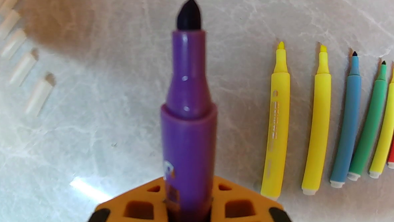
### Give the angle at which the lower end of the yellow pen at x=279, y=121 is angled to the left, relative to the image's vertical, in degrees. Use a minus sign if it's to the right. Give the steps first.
Ends: lower x=269, y=199; upper x=280, y=42
Result: 4

